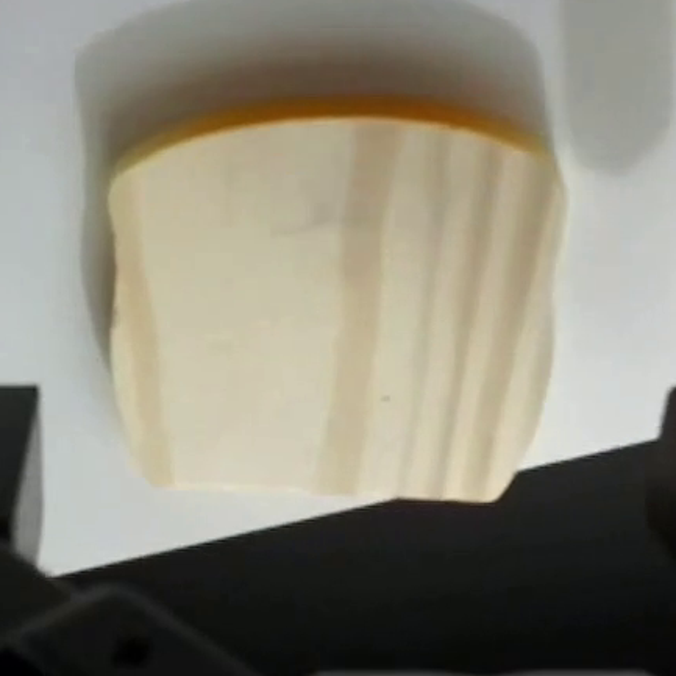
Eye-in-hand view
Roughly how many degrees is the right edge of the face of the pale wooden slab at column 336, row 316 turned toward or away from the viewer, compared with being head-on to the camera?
Away by 4°.
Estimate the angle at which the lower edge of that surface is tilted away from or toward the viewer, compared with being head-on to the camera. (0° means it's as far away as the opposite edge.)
Away by 39°.
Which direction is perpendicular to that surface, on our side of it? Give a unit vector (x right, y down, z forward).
[0.06, 0.64, -0.76]
